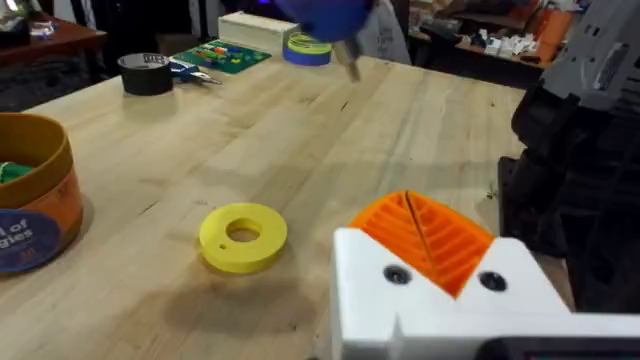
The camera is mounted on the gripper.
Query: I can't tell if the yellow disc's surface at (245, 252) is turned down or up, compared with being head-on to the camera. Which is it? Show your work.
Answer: Normal (right, down, forward): (0.10, -0.80, -0.59)
Result: Up
